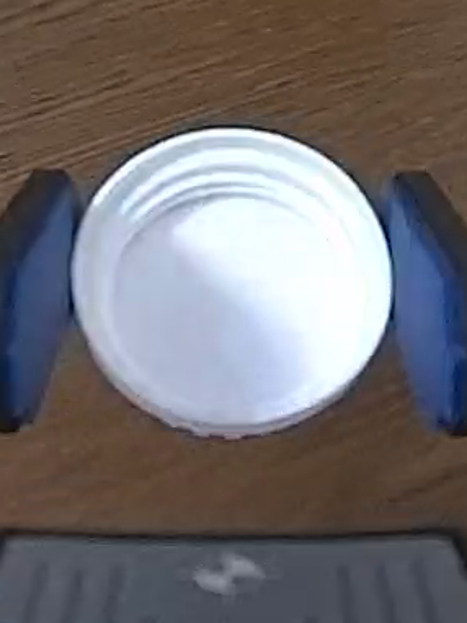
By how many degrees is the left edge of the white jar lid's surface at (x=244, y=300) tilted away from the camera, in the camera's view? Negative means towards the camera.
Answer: 0
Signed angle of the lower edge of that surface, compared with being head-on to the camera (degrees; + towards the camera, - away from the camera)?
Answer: 11
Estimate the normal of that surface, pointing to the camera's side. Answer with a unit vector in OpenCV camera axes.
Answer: (-0.01, -0.19, -0.98)
